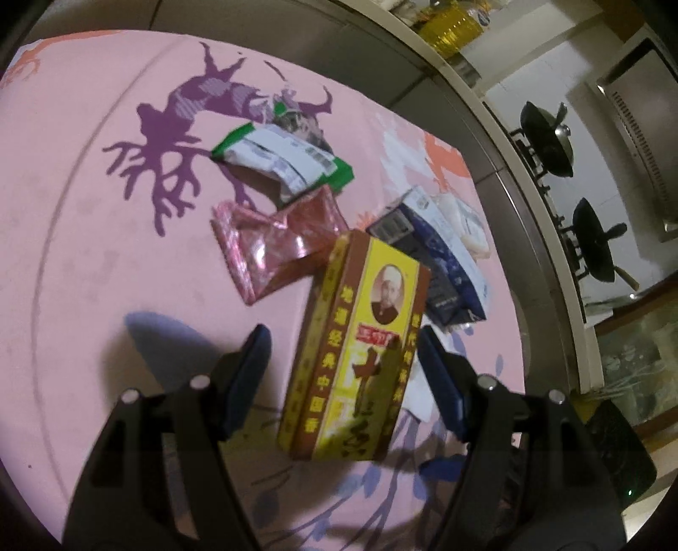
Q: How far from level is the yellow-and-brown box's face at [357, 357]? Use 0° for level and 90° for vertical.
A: 17°.
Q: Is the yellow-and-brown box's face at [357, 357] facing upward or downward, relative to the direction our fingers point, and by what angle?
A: 26° up.
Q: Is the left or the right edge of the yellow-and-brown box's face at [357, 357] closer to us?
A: Left.
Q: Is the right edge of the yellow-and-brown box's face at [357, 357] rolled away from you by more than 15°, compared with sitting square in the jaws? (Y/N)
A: Y
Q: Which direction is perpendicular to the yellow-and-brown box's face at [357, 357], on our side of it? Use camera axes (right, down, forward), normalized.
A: [0.42, -0.15, -0.90]
